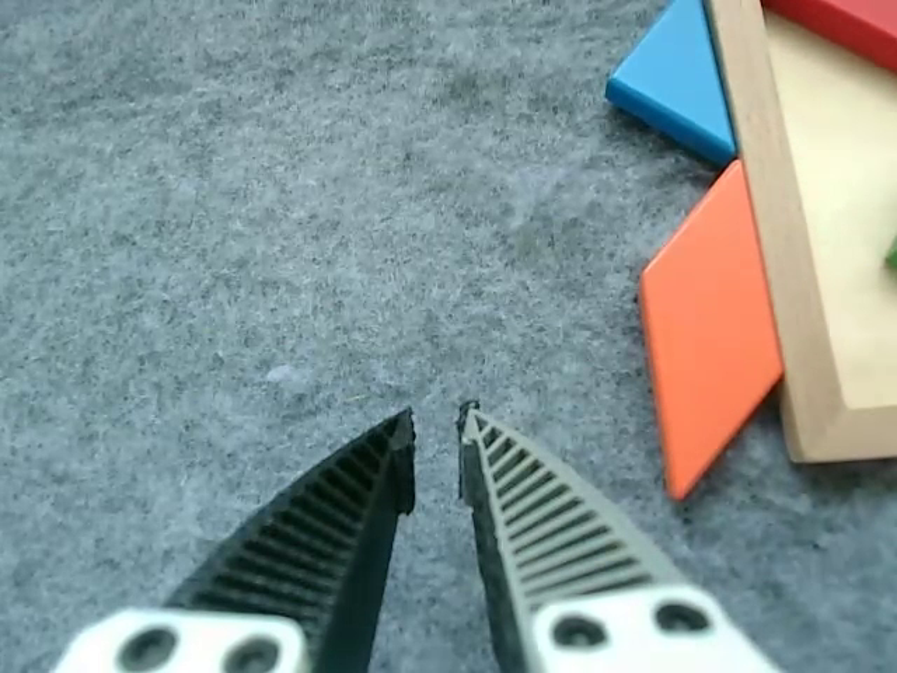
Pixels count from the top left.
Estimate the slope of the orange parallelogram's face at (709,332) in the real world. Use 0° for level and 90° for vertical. 1°
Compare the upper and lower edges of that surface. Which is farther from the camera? upper
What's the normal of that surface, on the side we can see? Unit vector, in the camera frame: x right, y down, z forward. [-0.17, -0.21, -0.96]
